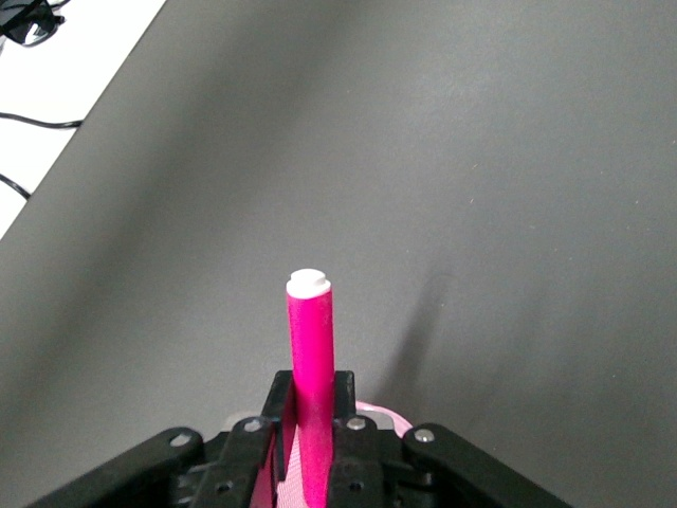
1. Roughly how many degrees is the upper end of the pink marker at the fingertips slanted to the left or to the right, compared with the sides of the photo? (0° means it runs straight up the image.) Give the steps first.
Ends: upper x=308, y=269; lower x=319, y=507
Result: 3° to the left.
